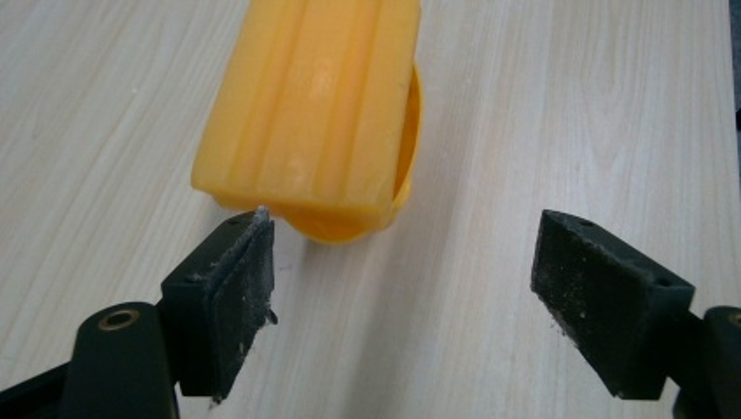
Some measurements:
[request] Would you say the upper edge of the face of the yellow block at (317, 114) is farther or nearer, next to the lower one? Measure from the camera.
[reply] farther
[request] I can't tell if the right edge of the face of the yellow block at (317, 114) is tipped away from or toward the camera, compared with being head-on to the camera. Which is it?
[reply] toward
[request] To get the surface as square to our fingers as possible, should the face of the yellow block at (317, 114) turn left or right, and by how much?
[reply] turn it right by 5 degrees
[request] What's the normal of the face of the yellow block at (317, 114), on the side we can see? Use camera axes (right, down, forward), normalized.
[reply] (-0.07, -0.30, -0.95)
